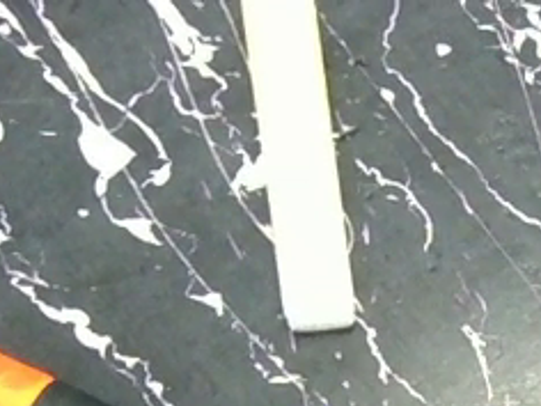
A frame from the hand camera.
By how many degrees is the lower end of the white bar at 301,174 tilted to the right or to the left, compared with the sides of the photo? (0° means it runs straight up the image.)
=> 7° to the right.
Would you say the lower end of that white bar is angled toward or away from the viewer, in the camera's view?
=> Toward the viewer.
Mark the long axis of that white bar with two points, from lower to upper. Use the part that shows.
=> 321,331 and 278,0
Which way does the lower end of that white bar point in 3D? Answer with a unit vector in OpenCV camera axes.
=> (0.07, 0.94, -0.34)
